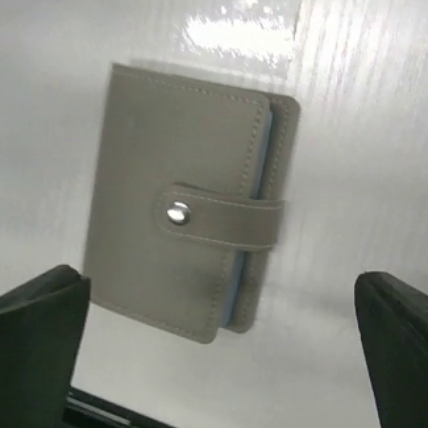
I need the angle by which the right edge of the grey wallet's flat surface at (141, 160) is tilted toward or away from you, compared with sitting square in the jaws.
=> 16 degrees toward.
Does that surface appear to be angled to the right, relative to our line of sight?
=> No.
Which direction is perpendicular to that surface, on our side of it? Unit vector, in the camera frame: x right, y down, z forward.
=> (-0.30, 0.09, -0.95)
